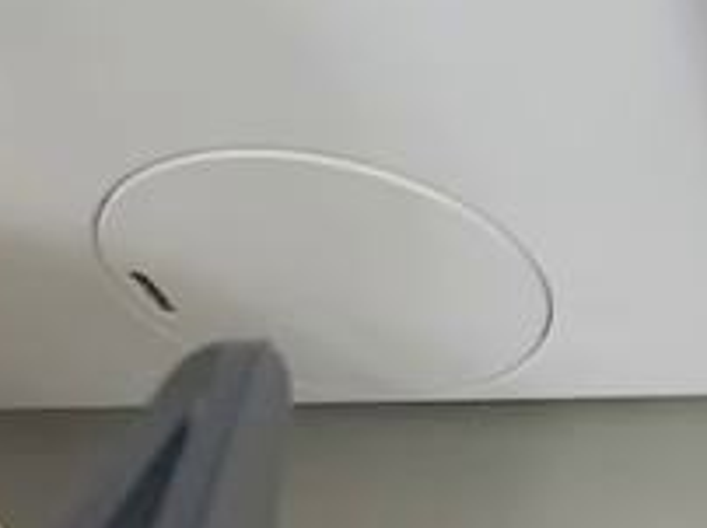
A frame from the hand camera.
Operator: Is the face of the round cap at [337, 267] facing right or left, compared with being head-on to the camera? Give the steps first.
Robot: Normal (right, down, forward): [-0.19, 0.84, -0.50]
Result: Left
